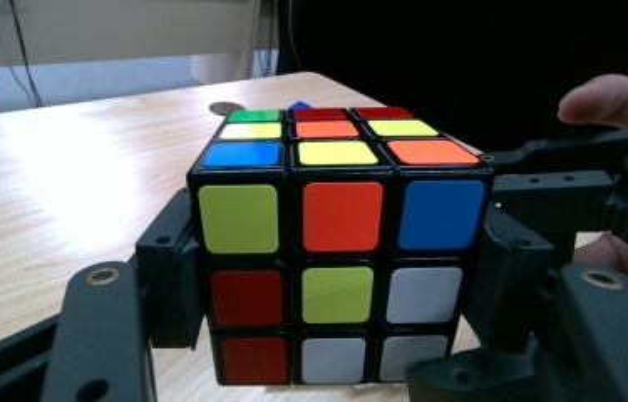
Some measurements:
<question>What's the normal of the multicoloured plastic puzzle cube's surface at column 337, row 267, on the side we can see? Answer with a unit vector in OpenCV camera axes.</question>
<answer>[-0.01, 0.38, -0.93]</answer>
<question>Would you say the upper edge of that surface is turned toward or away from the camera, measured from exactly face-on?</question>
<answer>Toward the camera</answer>
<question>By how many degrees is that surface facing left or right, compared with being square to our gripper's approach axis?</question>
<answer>5 degrees left</answer>
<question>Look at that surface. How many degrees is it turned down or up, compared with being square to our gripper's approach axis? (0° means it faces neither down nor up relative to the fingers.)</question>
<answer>5 degrees down</answer>
